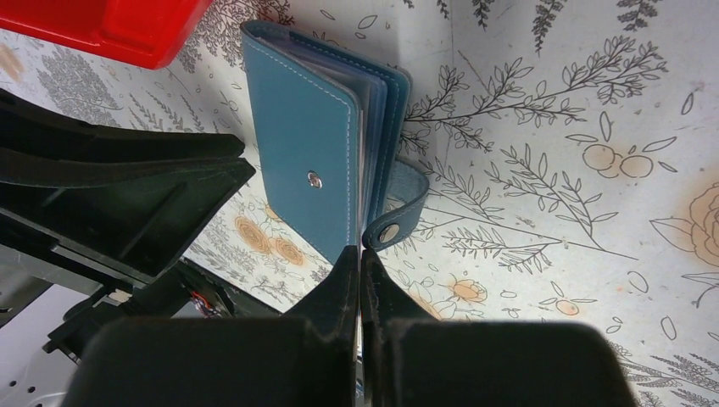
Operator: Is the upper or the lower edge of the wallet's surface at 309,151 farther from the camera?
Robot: The lower edge
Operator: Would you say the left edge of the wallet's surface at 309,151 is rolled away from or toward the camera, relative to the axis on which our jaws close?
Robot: Away from the camera
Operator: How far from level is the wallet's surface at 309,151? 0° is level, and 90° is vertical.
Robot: 14°
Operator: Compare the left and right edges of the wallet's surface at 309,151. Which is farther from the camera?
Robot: The left edge
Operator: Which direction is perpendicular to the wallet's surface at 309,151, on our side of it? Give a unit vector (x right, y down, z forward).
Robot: [-0.73, 0.45, -0.52]
